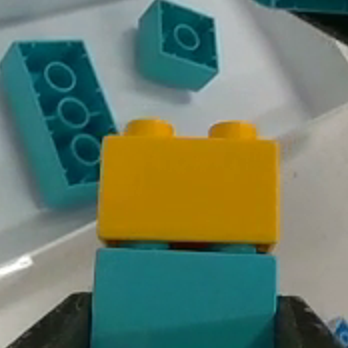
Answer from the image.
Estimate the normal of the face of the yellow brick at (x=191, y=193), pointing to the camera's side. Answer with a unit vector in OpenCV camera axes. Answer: [-0.05, -0.29, -0.95]
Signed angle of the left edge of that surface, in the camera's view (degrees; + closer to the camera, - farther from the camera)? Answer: -2
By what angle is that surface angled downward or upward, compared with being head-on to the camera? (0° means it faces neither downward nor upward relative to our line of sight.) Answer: up by 16°
